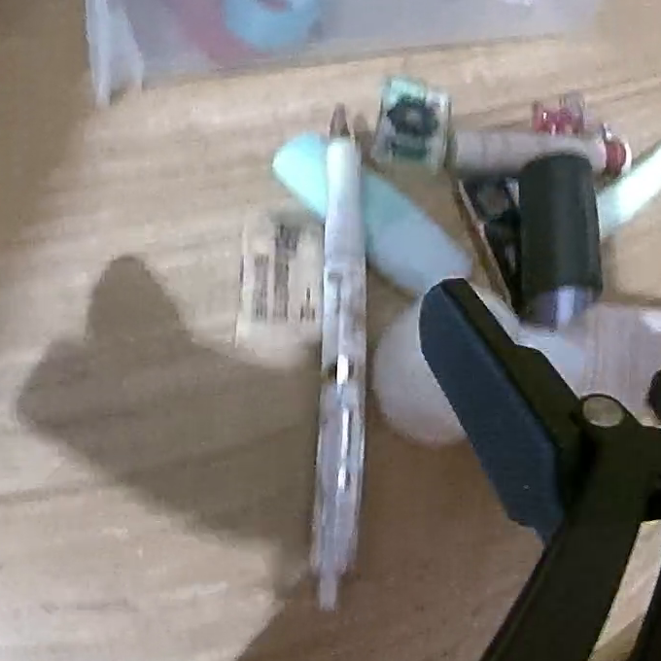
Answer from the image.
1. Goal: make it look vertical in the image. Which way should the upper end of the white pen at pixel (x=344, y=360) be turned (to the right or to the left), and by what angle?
Turn it 2° left.
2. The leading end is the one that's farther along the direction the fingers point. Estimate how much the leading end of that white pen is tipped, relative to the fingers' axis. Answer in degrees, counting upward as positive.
38
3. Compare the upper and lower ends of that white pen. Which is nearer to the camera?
Lower.
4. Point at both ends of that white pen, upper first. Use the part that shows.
(x=341, y=106) and (x=326, y=609)
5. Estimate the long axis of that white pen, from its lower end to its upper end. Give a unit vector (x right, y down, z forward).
x=0.01, y=-0.95, z=0.30
